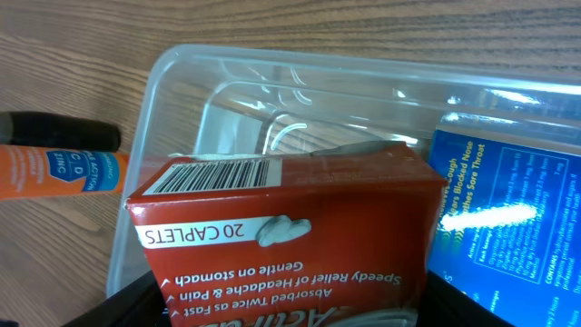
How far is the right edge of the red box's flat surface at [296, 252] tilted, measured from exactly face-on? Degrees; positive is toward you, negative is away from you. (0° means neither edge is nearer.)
-6

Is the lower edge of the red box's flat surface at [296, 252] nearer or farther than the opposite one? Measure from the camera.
Farther

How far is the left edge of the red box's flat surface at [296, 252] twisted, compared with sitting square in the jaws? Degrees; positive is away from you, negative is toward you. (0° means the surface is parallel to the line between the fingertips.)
-4

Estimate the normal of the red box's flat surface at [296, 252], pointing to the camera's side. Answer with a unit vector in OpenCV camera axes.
x=0.06, y=0.35, z=-0.93

